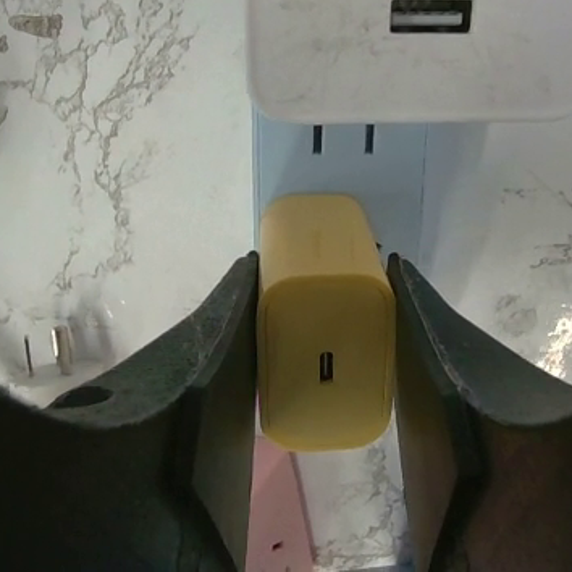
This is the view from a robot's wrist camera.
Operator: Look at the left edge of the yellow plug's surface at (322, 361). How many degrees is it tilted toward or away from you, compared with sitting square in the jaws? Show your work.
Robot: Normal (right, down, forward): x=-0.01, y=0.42, z=-0.91
Line between the fingertips: x=1.00, y=0.00, z=-0.08
Result: toward by 3°
